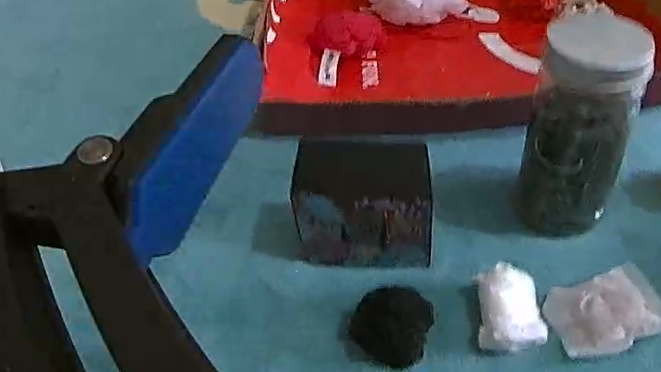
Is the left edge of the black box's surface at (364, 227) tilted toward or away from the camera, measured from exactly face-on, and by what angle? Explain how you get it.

Normal (right, down, forward): [-0.08, 0.74, -0.67]
Result: 2 degrees away

